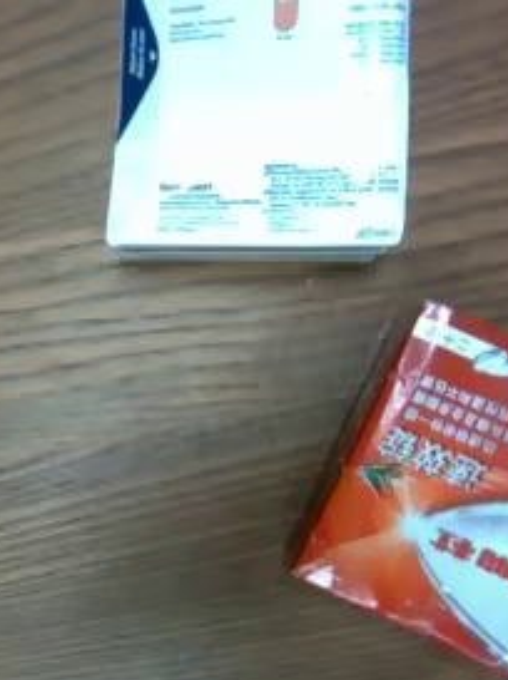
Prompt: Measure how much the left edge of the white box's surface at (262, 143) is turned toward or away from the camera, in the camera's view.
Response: 3° toward

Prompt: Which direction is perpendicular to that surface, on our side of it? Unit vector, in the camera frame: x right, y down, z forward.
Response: (0.05, -0.05, -1.00)

